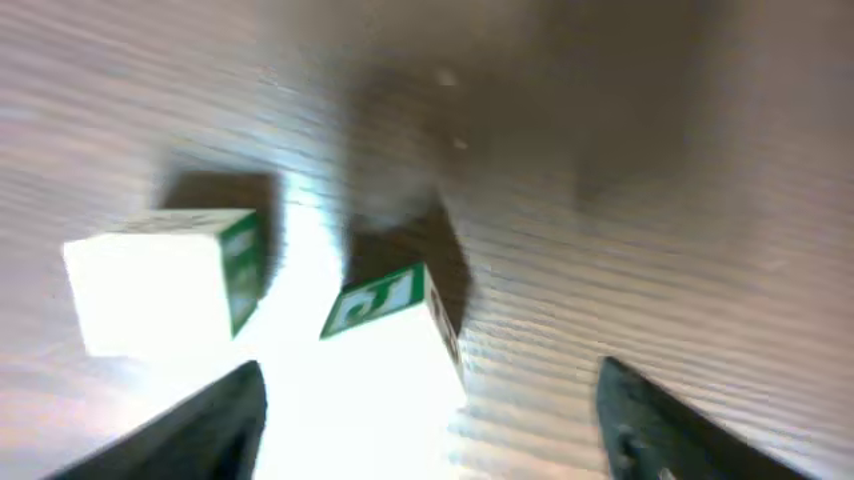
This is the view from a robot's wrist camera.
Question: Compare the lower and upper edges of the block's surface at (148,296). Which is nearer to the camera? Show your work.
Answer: Normal (right, down, forward): [0.05, 0.25, -0.97]
Result: The upper edge.

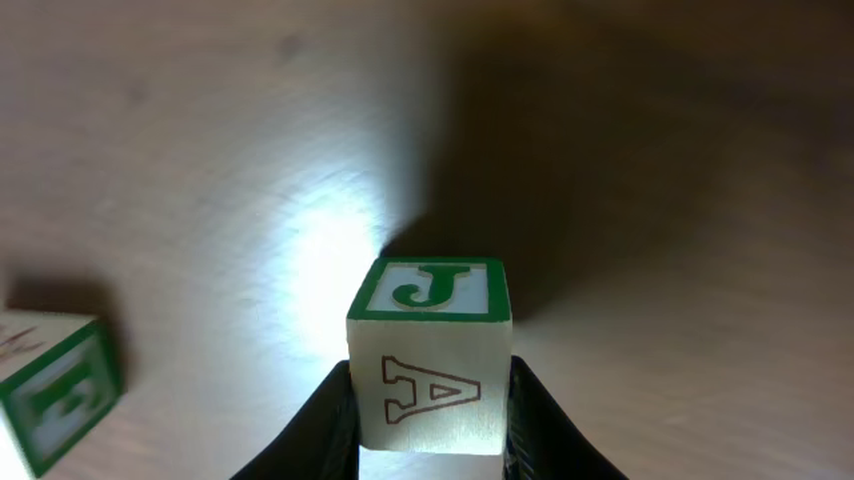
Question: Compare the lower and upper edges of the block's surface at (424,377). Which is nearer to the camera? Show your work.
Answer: Normal (right, down, forward): [-0.06, 0.33, -0.94]
Result: The upper edge.

